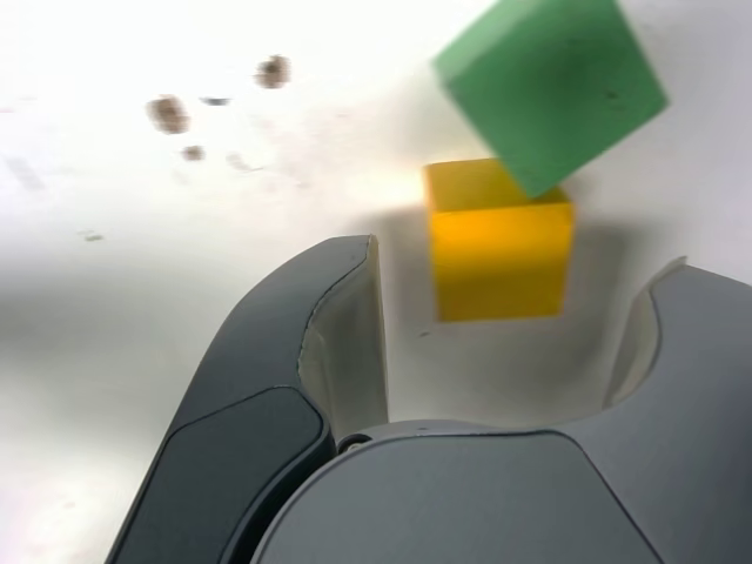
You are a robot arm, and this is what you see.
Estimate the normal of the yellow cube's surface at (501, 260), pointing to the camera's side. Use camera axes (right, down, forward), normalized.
x=-0.04, y=0.55, z=-0.84
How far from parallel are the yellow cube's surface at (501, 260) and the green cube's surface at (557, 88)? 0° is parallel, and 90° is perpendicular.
2°
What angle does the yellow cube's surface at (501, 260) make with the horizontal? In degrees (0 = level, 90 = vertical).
1°
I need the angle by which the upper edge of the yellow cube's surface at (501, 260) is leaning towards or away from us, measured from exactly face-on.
31° towards us
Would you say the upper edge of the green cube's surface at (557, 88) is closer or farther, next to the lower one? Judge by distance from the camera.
closer
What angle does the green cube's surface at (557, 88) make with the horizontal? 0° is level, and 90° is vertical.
3°
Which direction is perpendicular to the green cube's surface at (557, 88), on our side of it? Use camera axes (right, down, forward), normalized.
x=-0.08, y=0.54, z=-0.84
